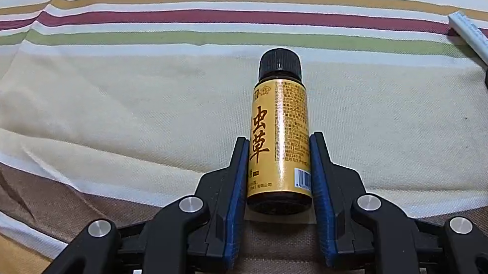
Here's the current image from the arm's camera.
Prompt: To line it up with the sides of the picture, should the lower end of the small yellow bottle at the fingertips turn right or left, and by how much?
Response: 0 deg

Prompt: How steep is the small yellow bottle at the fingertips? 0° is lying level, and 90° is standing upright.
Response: 2 deg

